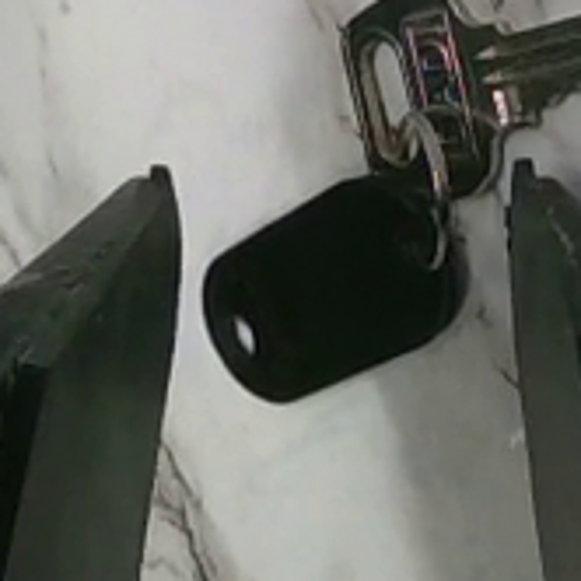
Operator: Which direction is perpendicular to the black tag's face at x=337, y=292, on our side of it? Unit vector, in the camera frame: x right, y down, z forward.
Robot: (-0.67, 0.36, -0.65)
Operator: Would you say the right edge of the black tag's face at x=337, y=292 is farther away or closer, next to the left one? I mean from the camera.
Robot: Closer.
